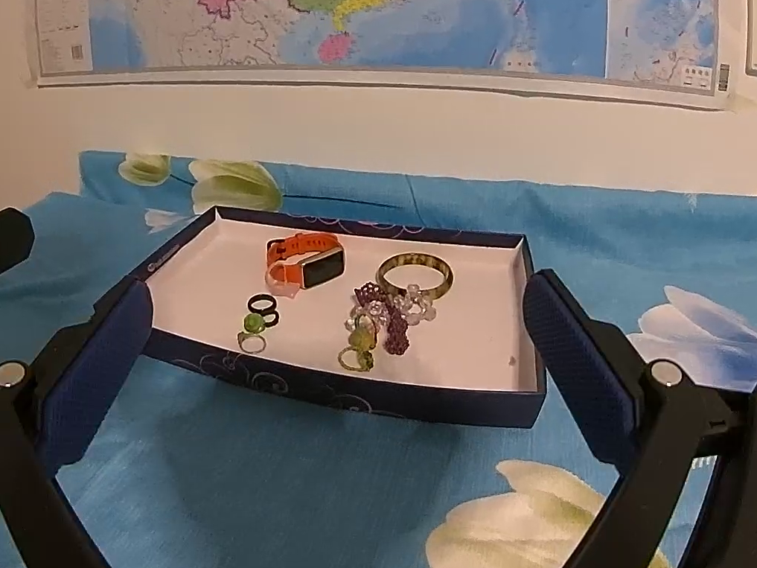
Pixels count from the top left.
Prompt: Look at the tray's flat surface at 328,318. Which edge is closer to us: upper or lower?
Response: the lower edge

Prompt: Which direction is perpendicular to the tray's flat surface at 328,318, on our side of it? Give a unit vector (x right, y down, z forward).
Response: [0.02, -0.81, -0.58]

